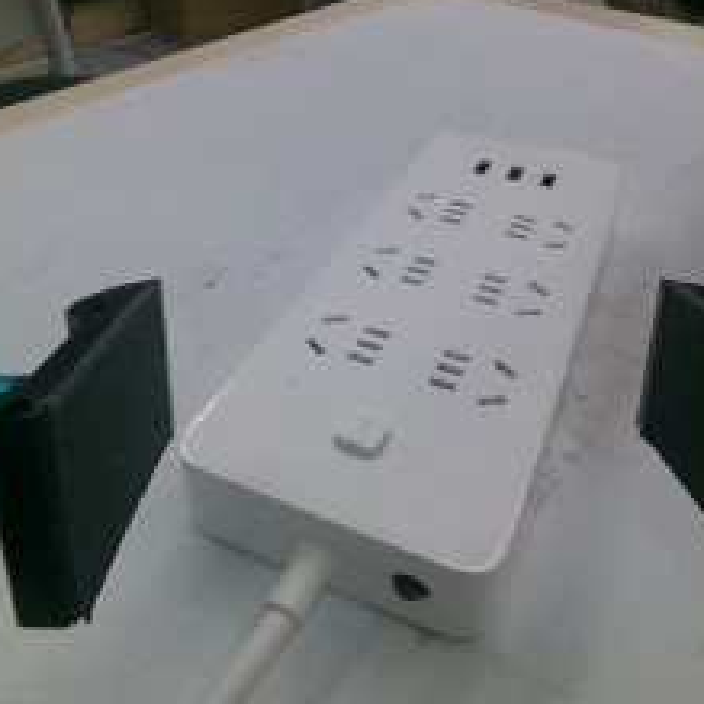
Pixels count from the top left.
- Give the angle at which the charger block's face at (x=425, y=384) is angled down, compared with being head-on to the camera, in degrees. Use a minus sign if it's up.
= -45
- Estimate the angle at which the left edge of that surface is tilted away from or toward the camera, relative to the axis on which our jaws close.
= 0°.
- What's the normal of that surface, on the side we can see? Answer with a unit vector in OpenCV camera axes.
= [0.01, -0.74, -0.67]
